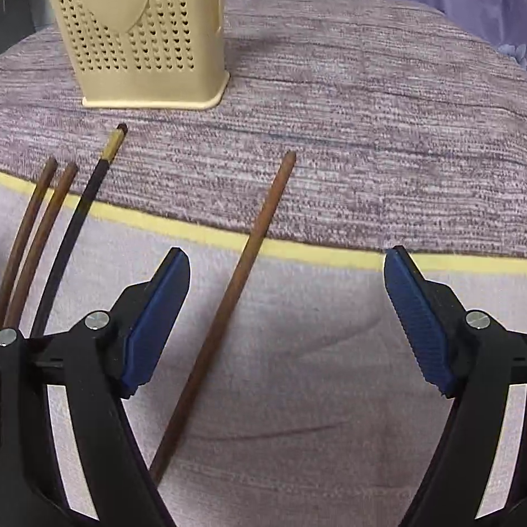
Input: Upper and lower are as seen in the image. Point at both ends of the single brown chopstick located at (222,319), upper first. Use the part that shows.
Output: (293,151) and (153,482)
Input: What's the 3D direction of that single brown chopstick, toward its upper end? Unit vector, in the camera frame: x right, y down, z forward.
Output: [0.32, -0.83, 0.45]
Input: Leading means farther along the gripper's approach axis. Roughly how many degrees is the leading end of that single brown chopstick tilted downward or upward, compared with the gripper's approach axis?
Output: upward by 29°
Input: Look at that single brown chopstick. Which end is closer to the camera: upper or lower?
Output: the lower end
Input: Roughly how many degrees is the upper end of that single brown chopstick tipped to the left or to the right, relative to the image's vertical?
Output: to the right by 23°
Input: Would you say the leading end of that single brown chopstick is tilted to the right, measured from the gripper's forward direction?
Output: yes
